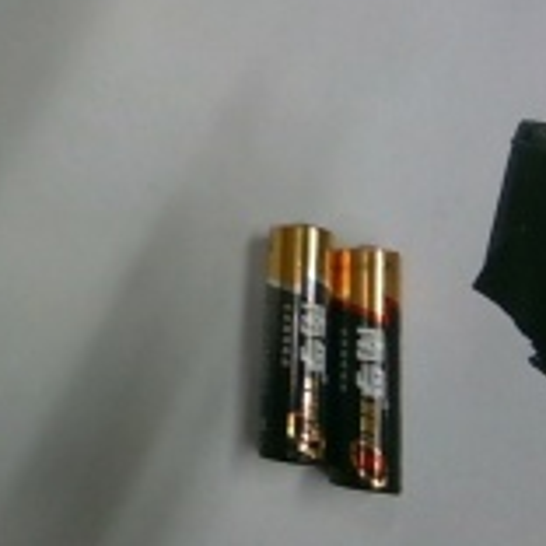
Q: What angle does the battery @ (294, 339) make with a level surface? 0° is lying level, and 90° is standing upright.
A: 1°.
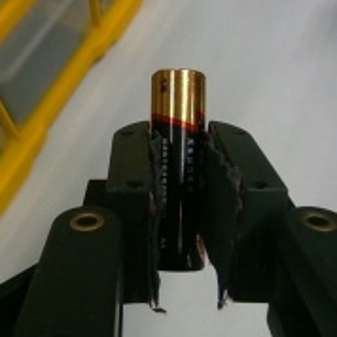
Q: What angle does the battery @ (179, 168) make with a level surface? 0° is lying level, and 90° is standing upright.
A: 20°.
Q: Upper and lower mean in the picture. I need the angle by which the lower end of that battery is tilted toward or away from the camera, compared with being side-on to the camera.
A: Toward by 6°.
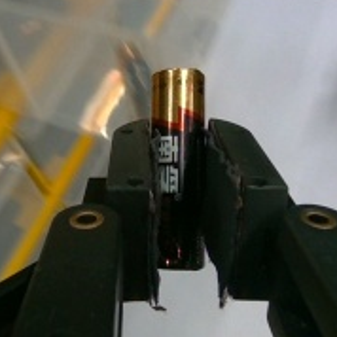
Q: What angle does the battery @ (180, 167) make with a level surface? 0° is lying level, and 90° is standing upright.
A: 32°.
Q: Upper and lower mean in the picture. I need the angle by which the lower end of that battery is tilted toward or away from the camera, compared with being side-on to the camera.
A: Away by 5°.
